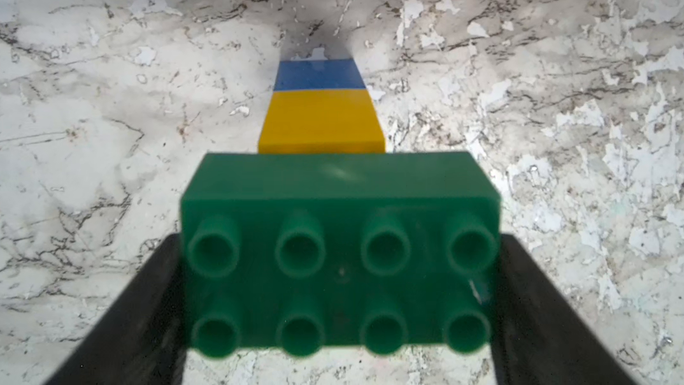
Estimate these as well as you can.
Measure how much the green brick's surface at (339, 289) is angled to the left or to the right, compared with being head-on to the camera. 0 degrees
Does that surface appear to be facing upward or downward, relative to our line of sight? Down
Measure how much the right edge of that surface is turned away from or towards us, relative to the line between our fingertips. Towards by 1 degree
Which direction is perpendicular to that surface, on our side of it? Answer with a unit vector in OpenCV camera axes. x=0.00, y=0.53, z=-0.85
